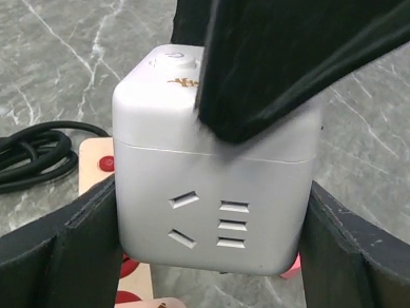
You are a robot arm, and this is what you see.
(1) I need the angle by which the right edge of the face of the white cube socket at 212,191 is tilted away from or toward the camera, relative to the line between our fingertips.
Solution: Toward the camera by 4 deg.
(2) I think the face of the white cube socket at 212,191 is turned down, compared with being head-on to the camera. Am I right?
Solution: Yes.
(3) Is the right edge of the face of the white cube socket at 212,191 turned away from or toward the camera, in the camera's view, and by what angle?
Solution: Toward the camera by 8 deg.
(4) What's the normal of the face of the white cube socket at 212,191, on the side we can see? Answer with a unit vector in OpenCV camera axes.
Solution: [-0.14, 0.46, -0.88]
